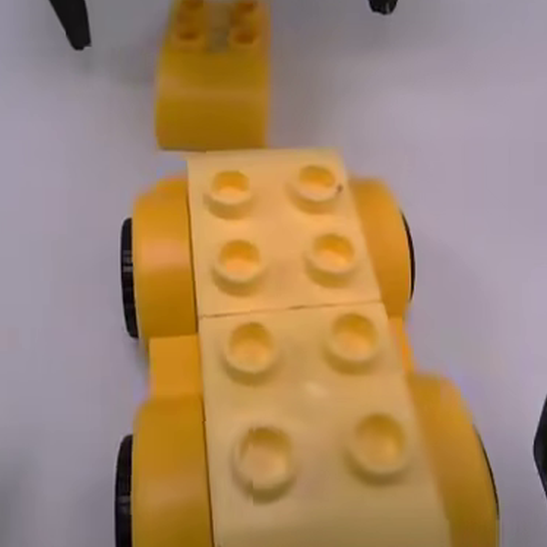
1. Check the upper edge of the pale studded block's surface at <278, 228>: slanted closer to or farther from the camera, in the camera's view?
farther from the camera
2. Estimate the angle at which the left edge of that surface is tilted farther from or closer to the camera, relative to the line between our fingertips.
closer to the camera by 3°
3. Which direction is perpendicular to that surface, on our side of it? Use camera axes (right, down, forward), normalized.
(0.06, -0.50, -0.87)
